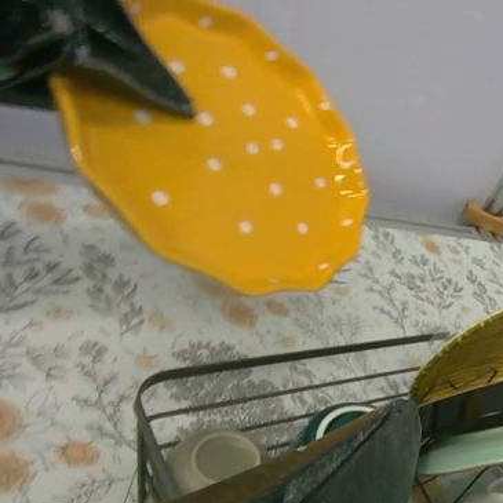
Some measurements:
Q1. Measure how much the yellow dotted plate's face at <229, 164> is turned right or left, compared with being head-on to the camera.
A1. 38 degrees right.

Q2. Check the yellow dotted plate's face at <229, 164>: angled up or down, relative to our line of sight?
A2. Up.

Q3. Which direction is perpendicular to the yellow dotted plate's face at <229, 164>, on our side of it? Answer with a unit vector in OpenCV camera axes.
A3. x=0.58, y=-0.27, z=-0.77

